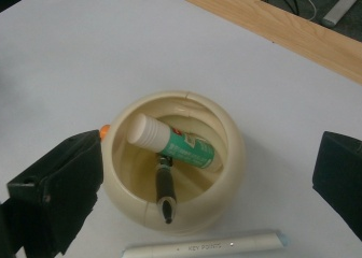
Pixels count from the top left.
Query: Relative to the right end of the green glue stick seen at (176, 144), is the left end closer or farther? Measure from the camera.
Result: Closer
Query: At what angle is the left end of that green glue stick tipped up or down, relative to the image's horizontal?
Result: 21 degrees up
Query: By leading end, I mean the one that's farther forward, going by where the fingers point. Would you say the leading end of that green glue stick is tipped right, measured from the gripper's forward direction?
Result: Yes
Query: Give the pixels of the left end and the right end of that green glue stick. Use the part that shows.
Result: (130, 126) and (222, 161)
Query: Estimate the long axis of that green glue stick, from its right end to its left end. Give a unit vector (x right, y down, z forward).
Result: [-0.75, -0.33, -0.57]
